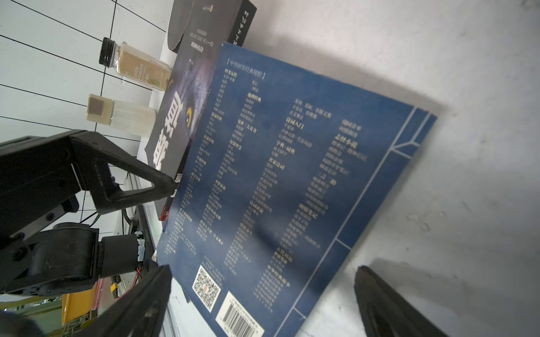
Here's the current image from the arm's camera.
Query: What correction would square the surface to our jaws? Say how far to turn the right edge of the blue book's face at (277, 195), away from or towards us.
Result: turn it 32 deg away from us
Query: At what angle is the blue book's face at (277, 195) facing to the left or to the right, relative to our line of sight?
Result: 28 deg to the left
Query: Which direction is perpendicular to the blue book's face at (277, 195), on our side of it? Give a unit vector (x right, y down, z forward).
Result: (-0.51, -0.01, -0.86)
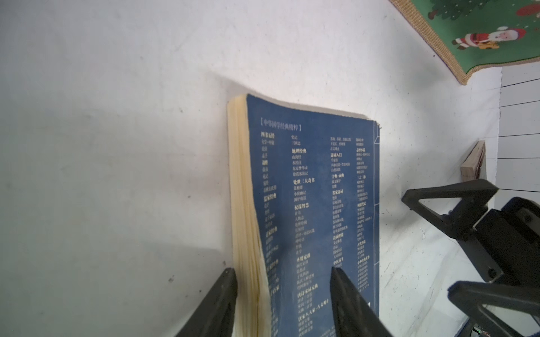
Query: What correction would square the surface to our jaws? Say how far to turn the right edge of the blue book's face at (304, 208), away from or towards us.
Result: turn it 38 deg towards us
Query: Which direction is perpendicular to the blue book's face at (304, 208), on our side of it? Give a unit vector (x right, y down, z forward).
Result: (0.57, 0.03, -0.82)
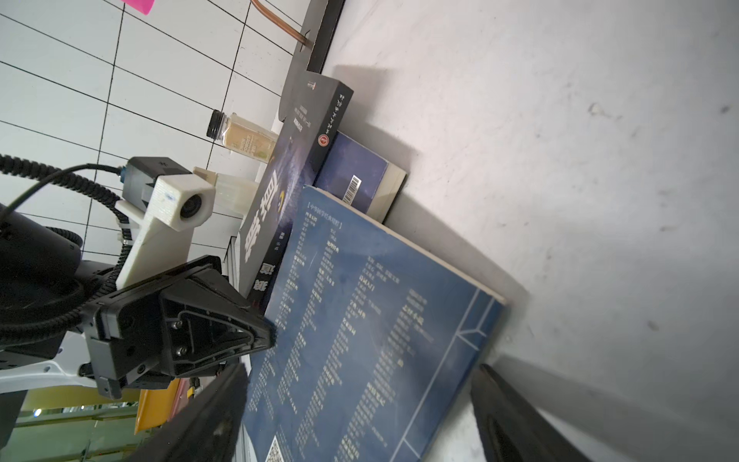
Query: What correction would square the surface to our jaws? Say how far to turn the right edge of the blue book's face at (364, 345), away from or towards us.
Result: turn it 46 deg away from us
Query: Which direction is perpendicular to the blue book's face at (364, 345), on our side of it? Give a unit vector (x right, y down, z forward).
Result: (-0.69, -0.16, -0.70)
